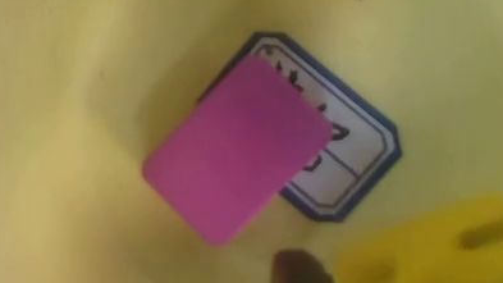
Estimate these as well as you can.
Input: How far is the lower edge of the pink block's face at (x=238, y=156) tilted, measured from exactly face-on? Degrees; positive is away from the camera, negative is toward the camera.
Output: 4
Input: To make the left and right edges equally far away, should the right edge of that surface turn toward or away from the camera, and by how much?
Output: Turn it 1 deg toward the camera.
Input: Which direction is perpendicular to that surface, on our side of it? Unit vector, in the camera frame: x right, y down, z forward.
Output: (0.04, 0.05, -1.00)
